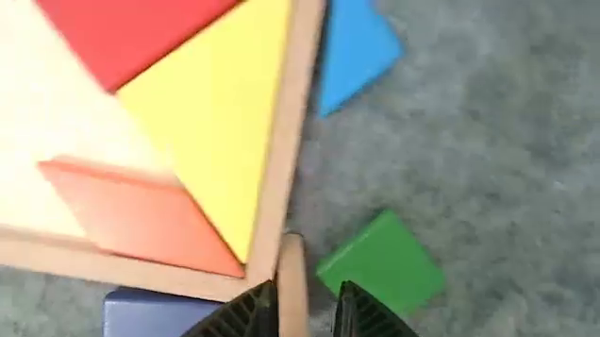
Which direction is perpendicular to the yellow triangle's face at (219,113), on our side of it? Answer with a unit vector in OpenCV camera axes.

[0.05, 0.05, -1.00]

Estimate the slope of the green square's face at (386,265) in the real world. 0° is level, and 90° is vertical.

0°

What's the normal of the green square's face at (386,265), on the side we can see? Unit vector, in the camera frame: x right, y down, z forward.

[0.07, 0.04, -1.00]

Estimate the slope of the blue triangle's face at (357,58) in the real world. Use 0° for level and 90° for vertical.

2°

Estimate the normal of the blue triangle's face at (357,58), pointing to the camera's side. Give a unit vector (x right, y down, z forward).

[0.03, 0.04, -1.00]

